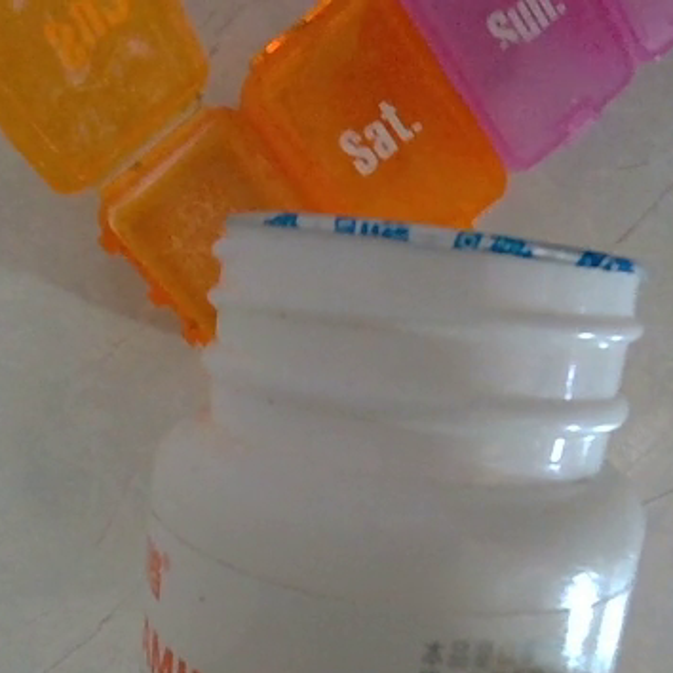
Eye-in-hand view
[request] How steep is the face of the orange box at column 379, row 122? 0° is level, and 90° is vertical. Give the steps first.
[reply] Normal (right, down, forward): [0.23, 0.02, -0.97]
Up: [0.23, 0.06, -0.97]
Result: 2°
